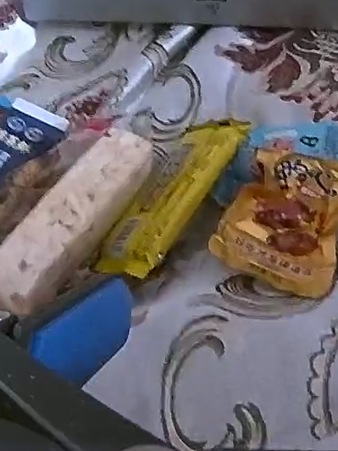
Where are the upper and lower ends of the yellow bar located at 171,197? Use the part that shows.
236,112 and 107,282
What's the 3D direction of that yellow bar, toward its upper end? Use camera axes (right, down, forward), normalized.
x=0.57, y=-0.77, z=0.29
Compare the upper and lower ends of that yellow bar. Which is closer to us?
The lower end
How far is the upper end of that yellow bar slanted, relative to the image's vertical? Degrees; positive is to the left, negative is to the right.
-37
